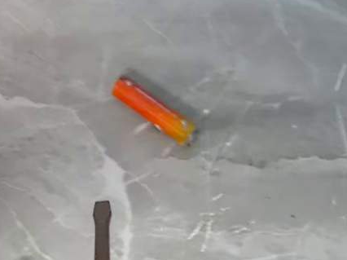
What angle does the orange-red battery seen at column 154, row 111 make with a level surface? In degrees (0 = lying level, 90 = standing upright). 1°
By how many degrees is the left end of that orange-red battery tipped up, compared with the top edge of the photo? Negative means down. 36
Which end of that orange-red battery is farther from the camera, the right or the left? The left end
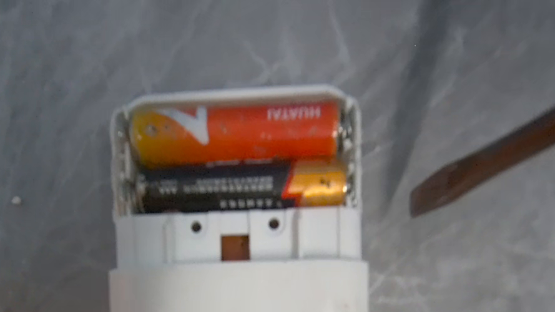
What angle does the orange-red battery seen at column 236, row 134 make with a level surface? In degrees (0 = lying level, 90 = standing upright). 11°
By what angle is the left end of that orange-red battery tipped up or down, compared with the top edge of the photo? Down by 2°
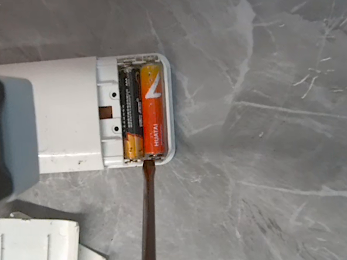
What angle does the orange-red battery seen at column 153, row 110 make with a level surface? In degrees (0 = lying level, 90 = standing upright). 3°
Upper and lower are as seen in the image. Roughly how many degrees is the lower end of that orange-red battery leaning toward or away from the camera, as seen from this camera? Toward the camera by 5°
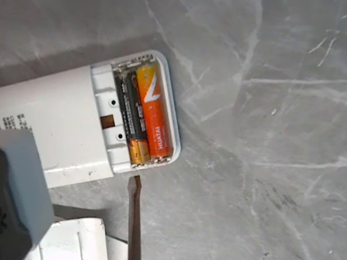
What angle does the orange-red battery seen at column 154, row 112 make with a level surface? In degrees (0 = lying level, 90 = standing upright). 0°
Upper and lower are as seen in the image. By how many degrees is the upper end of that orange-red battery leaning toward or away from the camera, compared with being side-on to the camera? Toward the camera by 2°
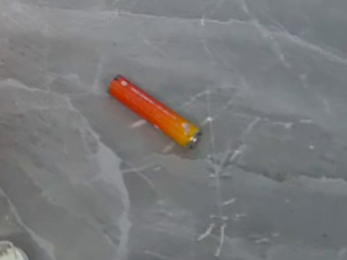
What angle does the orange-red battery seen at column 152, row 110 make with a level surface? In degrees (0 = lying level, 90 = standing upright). 1°
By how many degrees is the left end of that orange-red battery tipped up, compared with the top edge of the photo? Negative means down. 35
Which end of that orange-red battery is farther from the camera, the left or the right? The left end
